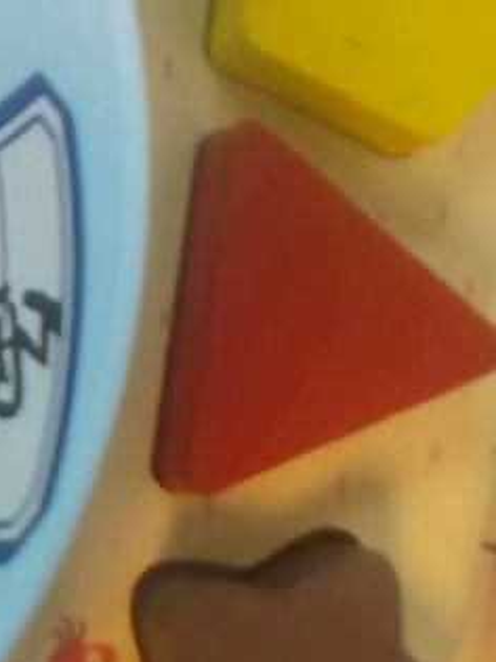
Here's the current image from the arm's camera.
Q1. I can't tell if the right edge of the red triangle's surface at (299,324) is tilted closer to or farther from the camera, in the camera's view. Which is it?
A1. Farther from the camera

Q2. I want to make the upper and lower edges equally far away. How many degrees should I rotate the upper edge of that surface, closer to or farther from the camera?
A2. 0°

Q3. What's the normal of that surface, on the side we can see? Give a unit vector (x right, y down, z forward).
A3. (0.39, 0.01, -0.92)

